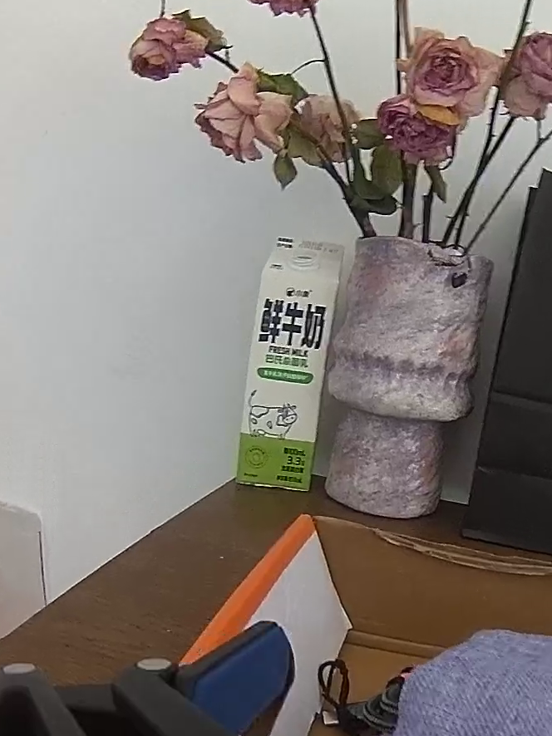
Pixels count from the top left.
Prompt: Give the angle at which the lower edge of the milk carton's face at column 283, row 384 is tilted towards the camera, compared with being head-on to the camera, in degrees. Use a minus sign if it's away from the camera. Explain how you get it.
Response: Normal (right, down, forward): (-0.12, 0.09, -0.99)
Result: -7

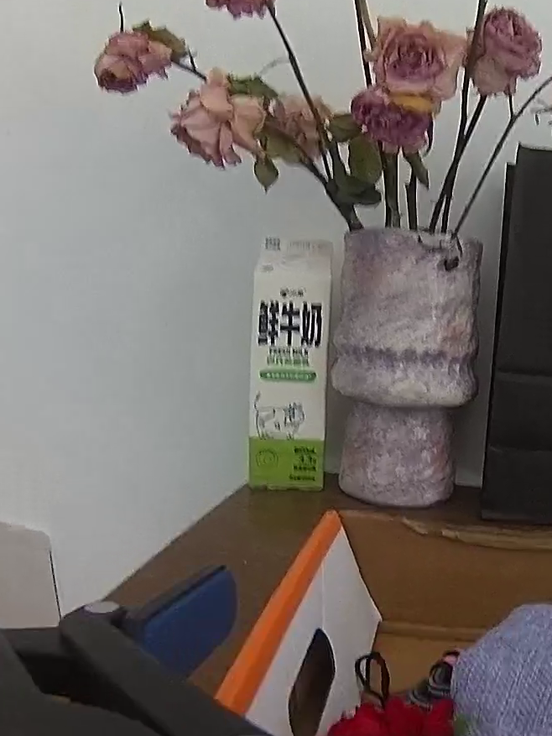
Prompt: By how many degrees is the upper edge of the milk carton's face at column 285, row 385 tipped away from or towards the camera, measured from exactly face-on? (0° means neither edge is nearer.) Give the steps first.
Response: Normal (right, down, forward): (-0.10, 0.10, -0.99)
Result: 8° towards the camera

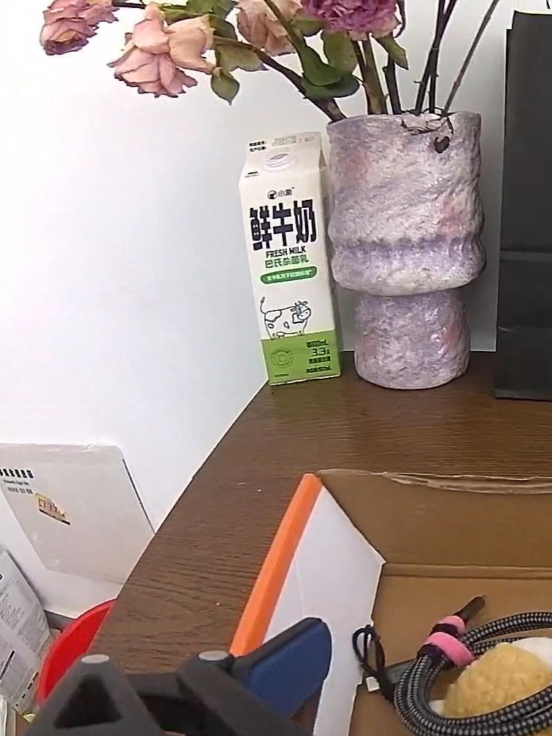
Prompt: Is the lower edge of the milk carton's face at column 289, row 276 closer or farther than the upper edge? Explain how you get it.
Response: Normal (right, down, forward): (-0.16, 0.40, -0.90)
Result: farther

